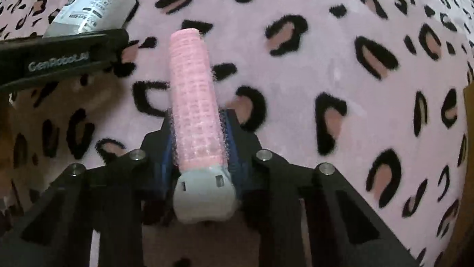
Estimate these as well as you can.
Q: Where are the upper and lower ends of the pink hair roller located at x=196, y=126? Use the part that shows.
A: x=185, y=29 and x=208, y=222
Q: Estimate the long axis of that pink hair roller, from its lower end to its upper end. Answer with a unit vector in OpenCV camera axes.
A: x=-0.20, y=-0.94, z=0.27
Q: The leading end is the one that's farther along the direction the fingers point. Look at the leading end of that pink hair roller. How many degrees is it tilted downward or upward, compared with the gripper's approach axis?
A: 37° up.
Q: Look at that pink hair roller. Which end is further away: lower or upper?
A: Upper.
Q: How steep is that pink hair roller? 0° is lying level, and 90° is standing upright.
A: 4°.
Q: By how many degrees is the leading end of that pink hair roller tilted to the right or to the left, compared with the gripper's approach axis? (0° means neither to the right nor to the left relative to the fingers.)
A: 8° left.
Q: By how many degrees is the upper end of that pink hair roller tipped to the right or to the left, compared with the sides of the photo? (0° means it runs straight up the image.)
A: 7° left.
